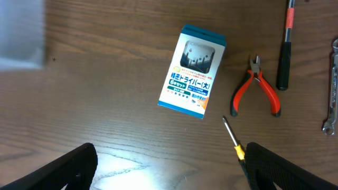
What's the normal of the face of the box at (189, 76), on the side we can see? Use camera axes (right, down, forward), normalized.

(-0.02, -0.04, -1.00)

